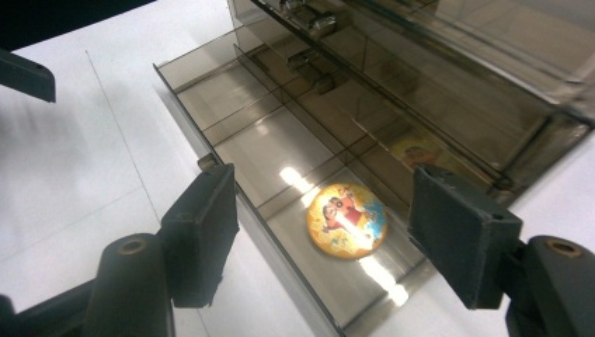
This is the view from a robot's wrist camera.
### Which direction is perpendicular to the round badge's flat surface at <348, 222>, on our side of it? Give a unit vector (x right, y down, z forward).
[-0.06, -0.52, -0.85]

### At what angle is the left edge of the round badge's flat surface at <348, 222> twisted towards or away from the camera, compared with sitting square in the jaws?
away by 4 deg

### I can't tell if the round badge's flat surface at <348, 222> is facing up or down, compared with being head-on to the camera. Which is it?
up

